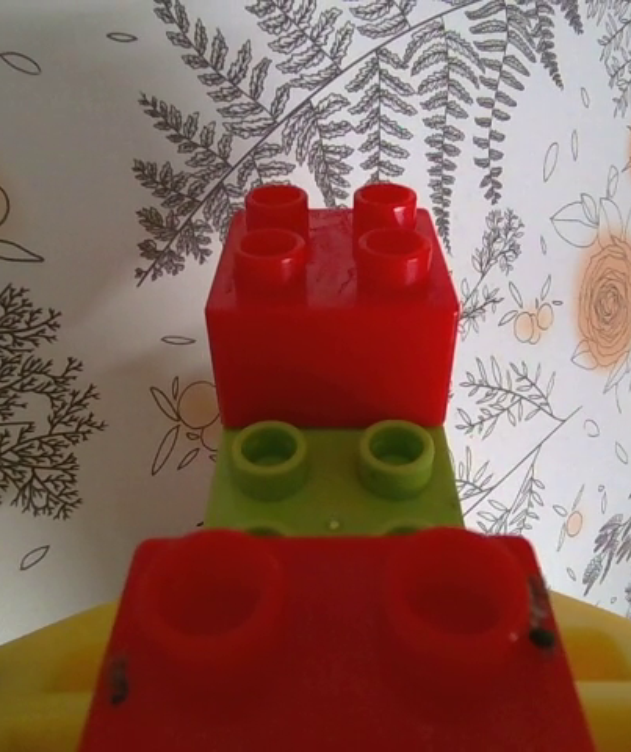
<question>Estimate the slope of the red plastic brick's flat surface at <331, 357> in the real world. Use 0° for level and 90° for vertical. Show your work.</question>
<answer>Normal (right, down, forward): [-0.02, 0.59, -0.80]
Up: [0.57, 0.12, -0.81]
Result: 45°</answer>
